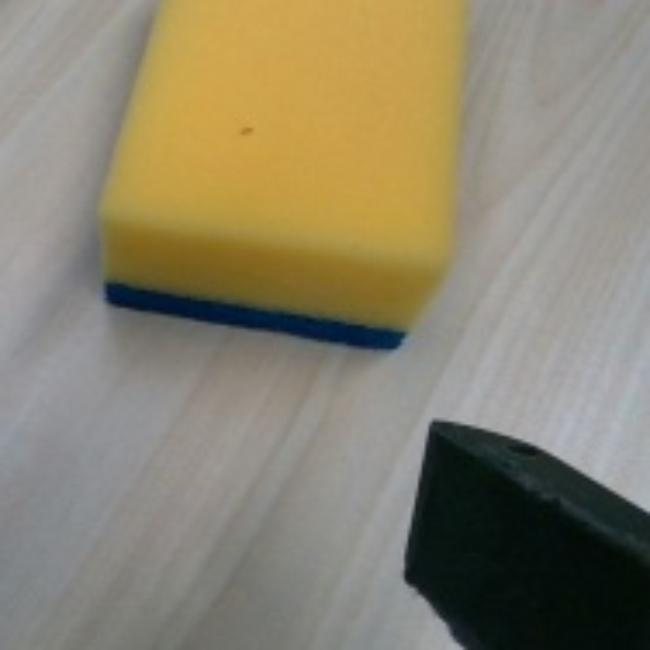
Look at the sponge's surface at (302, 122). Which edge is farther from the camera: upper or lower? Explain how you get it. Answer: Normal (right, down, forward): [0.21, -0.49, -0.84]
Result: upper
